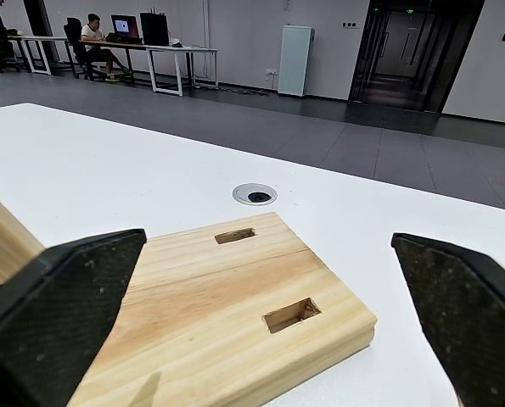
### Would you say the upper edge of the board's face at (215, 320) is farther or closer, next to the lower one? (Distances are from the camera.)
Farther

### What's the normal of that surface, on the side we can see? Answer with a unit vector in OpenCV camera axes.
x=0.04, y=-0.87, z=-0.50

